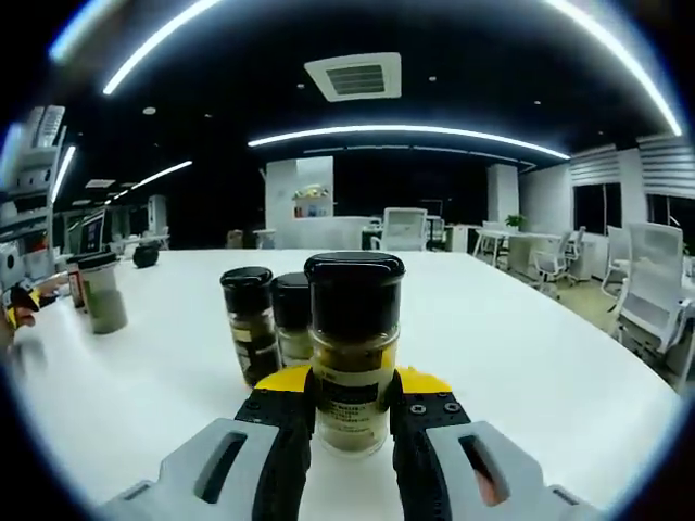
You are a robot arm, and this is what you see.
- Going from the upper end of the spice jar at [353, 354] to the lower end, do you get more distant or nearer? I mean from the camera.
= More distant
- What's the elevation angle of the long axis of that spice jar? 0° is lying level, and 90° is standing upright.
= 87°
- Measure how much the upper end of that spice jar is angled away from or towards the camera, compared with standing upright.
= Away from the camera by 3°
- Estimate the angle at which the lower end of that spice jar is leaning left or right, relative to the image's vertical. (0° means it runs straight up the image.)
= Left by 1°
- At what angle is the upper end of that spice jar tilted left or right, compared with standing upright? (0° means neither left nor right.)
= Right by 1°
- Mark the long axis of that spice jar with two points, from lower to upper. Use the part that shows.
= [351, 455] and [354, 251]
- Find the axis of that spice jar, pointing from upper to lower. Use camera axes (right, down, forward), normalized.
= [-0.01, 0.99, 0.15]
